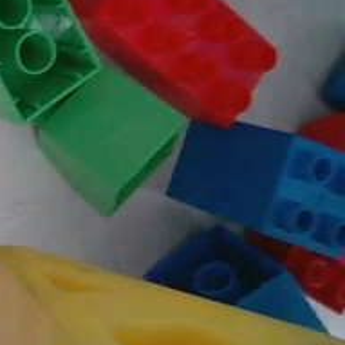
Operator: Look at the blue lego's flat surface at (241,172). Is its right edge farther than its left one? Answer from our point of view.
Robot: no
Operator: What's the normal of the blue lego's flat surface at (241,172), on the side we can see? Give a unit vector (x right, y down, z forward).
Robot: (-0.68, -0.23, -0.70)
